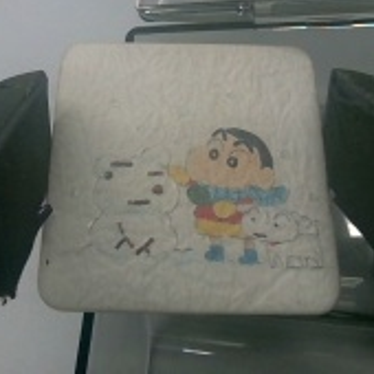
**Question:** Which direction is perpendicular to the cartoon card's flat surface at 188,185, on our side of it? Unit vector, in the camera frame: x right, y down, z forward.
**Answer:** x=0.06, y=-0.24, z=-0.97

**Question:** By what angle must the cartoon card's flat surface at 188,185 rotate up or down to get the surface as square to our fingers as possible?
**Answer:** Turn it 40° down.

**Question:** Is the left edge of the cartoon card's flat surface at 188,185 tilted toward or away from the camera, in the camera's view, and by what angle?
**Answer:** 4° toward the camera.

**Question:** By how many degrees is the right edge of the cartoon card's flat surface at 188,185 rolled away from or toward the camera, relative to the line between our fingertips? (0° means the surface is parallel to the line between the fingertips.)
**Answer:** 1° toward the camera.

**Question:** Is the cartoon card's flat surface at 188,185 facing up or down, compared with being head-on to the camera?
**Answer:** Up.

